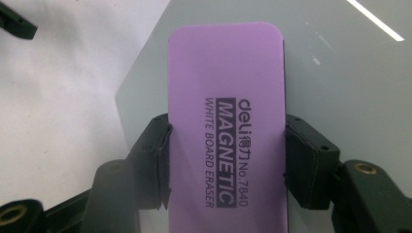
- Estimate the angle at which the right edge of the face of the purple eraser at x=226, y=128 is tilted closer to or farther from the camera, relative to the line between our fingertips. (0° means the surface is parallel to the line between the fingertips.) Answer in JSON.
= {"direction": "closer", "degrees": 8}
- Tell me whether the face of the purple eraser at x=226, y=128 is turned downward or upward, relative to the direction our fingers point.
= up
